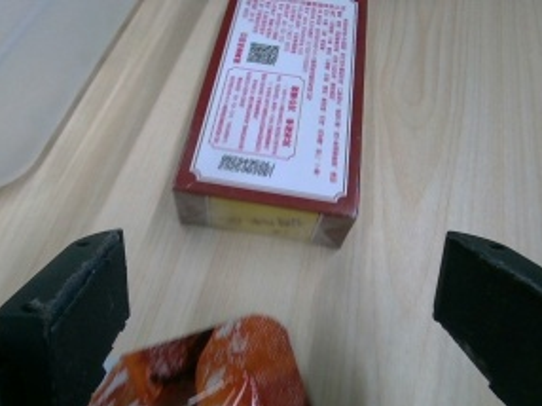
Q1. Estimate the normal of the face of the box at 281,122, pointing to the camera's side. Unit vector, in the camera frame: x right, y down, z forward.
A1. [0.09, -0.51, -0.86]

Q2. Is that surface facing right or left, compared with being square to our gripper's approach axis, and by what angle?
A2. Right by 3 degrees

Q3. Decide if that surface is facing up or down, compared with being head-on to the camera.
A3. Up

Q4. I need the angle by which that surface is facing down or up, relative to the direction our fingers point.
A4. Up by 45 degrees

